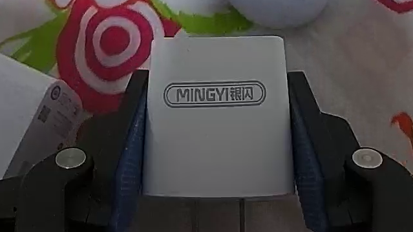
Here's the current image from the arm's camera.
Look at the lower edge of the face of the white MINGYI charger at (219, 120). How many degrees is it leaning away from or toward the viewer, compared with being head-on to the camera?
14° toward the viewer

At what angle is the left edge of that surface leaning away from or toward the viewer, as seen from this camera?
3° away from the viewer

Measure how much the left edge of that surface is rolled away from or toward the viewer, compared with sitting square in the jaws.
3° away from the viewer

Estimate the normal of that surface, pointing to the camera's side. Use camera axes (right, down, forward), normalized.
x=-0.08, y=-0.25, z=-0.96

